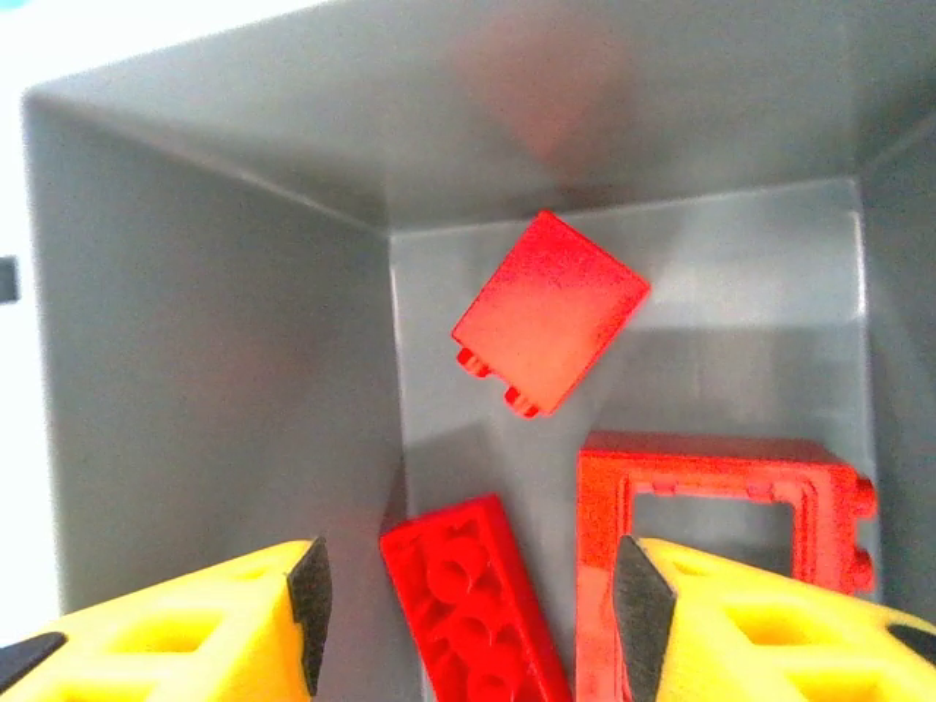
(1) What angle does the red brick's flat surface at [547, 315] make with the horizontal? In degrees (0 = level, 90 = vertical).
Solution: 1 degree
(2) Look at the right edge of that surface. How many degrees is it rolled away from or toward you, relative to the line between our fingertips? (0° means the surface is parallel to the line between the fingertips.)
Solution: 17 degrees toward
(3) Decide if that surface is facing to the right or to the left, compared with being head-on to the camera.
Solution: left
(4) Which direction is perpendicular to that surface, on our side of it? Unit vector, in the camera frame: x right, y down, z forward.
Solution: x=-0.30, y=0.03, z=-0.95
